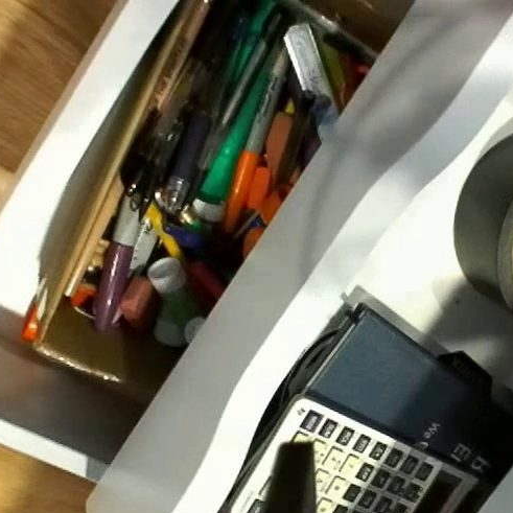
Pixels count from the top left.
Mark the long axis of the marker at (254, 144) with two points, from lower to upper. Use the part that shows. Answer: (226, 231) and (284, 53)
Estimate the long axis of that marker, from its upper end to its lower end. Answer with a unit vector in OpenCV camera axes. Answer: (-0.33, 0.94, 0.13)
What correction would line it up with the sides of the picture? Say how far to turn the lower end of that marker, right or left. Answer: turn it right by 18°
